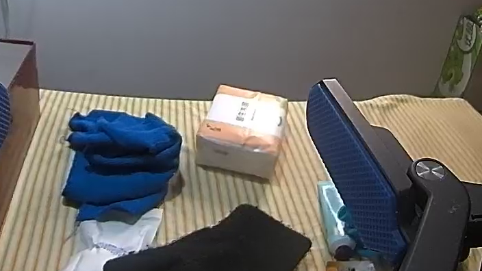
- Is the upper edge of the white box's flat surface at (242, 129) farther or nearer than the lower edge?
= farther
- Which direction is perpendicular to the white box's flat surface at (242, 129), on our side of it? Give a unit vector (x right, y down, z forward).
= (0.18, -0.76, -0.63)
